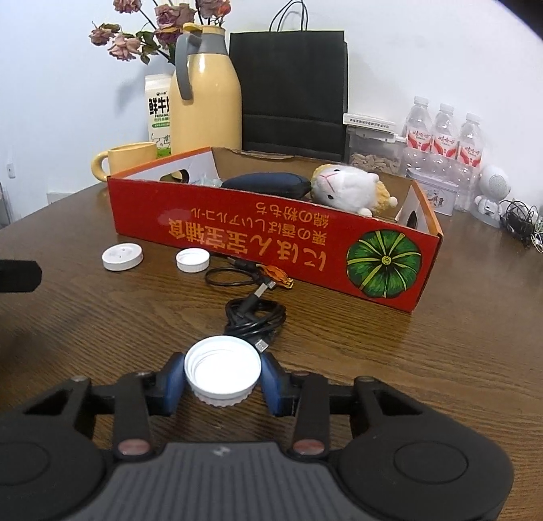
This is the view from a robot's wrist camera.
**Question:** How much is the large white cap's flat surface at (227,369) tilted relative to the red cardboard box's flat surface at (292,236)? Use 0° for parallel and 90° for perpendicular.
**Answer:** 86°

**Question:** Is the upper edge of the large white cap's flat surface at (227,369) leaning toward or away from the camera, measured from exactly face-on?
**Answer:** Away

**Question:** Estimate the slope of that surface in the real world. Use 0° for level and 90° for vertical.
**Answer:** 7°

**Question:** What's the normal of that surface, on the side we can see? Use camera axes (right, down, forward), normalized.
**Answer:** (0.06, -0.81, -0.58)

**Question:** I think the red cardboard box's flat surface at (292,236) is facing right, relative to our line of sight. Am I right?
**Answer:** No

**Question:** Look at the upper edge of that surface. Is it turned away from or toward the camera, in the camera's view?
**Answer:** Toward

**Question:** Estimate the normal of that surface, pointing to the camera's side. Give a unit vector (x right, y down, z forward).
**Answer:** (-0.36, 0.47, -0.81)

